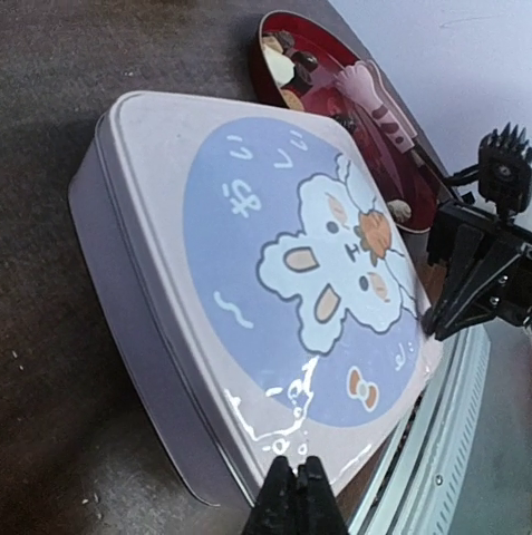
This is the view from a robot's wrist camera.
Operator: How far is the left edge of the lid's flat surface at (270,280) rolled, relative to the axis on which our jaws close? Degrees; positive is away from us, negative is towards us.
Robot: -43
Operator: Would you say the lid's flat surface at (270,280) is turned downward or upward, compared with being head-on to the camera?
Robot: upward
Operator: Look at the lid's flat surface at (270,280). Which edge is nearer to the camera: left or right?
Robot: the left edge
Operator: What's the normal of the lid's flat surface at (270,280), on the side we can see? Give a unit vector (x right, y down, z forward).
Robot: (0.62, -0.35, -0.70)
